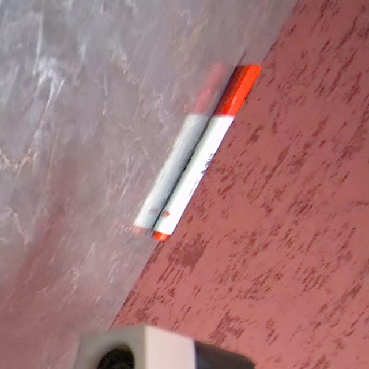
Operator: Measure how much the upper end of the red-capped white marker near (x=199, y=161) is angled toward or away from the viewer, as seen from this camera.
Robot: 4° away
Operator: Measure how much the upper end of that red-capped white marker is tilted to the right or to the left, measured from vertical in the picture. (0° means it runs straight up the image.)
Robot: 29° right
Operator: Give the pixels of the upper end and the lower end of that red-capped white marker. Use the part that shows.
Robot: (x=252, y=64) and (x=156, y=240)
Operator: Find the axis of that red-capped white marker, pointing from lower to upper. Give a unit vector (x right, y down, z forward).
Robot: [0.34, -0.94, 0.03]
